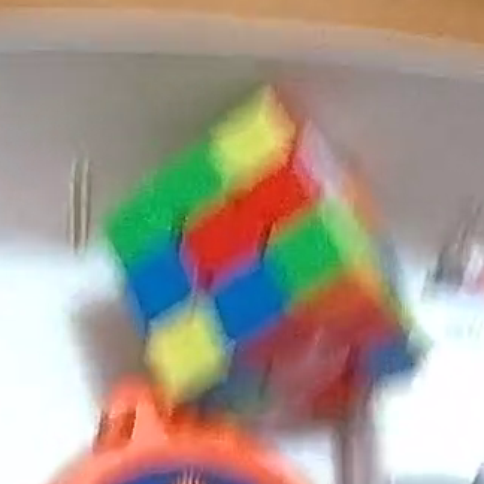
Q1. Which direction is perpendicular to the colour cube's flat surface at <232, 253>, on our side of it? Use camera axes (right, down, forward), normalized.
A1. x=-0.43, y=-0.39, z=-0.81

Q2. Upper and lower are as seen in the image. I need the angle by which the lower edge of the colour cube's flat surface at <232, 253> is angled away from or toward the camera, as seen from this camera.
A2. Toward by 25°.

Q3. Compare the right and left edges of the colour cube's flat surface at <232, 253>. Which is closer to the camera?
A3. Right.

